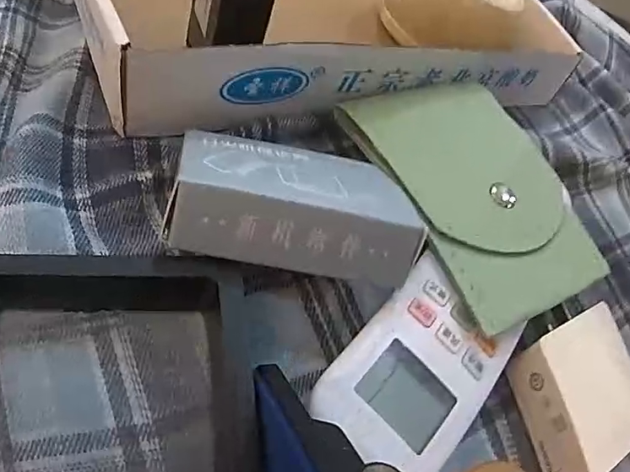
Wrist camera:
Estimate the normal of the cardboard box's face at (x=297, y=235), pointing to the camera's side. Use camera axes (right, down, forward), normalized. [0.18, 0.43, -0.89]
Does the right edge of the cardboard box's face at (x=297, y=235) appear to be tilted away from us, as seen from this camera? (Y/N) Y
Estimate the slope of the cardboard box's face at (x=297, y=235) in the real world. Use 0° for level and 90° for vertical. 59°
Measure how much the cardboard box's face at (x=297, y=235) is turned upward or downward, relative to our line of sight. 26° downward
